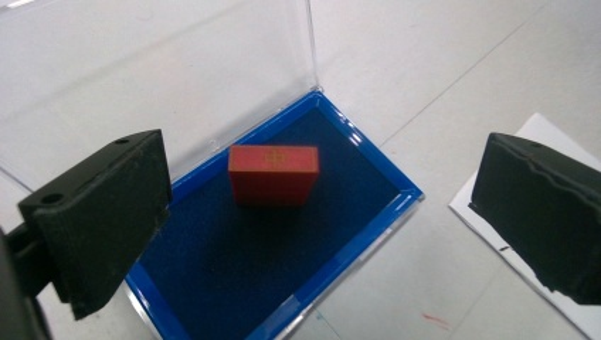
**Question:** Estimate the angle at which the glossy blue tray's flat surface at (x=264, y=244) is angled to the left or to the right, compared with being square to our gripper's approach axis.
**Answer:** 8 degrees right

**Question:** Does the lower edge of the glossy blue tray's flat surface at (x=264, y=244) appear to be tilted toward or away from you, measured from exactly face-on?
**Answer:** toward

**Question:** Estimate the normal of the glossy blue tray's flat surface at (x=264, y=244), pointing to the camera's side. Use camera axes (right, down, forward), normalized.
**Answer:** (0.11, -0.41, -0.91)

